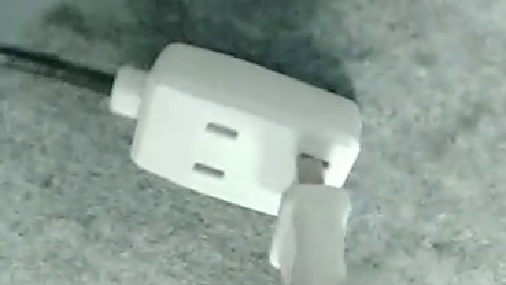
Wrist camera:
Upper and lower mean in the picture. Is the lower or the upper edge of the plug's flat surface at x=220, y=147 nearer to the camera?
the upper edge

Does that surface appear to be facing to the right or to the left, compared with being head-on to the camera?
to the left

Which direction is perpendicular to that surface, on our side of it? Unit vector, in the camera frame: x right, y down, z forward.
(-0.15, 0.53, -0.84)

